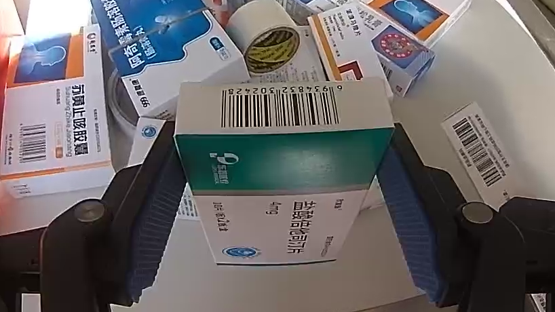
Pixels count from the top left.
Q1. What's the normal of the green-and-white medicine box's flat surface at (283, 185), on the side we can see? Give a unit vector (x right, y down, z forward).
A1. x=0.05, y=0.84, z=-0.54

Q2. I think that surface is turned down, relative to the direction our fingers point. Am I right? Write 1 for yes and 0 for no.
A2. 1

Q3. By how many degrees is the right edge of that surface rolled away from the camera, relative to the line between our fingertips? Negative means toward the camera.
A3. 3

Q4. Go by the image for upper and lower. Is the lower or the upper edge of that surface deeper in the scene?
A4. the lower edge

